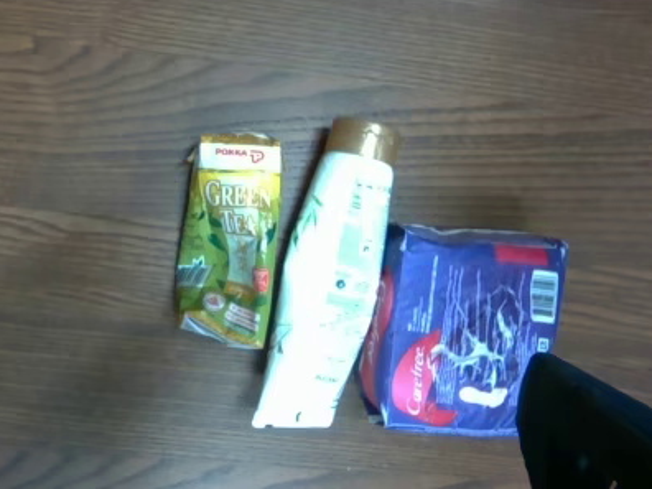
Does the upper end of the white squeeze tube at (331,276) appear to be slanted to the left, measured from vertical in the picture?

No.

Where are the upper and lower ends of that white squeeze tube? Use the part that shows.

(369,121) and (290,439)

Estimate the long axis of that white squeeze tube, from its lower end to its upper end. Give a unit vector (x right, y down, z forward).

(0.25, -0.97, 0.03)

